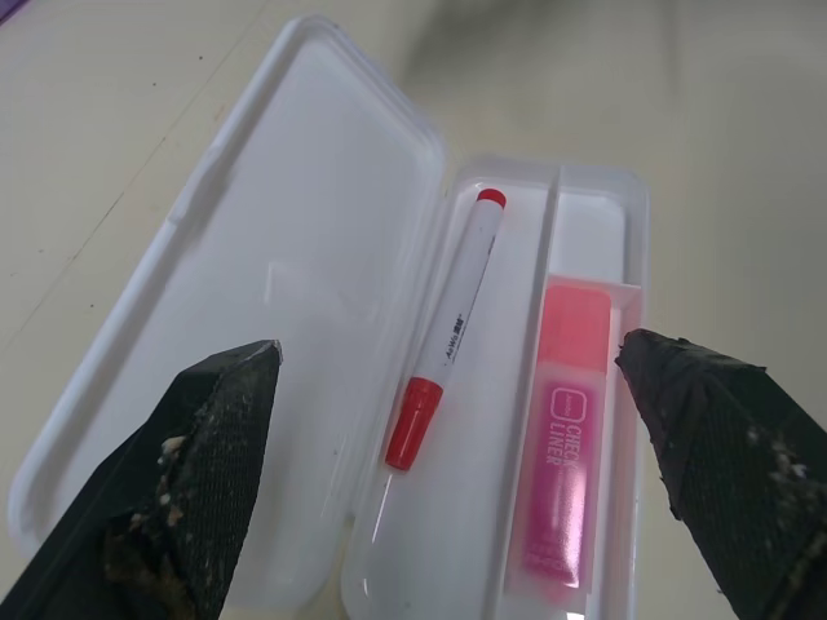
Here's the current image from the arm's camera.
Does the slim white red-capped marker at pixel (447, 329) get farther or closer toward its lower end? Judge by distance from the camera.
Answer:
Closer
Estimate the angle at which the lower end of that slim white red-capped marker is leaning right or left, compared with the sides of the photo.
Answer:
20 deg left
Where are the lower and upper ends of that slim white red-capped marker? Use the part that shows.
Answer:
(397, 468) and (496, 189)
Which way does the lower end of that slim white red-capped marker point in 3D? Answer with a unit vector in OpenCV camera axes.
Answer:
(-0.33, 0.83, -0.45)
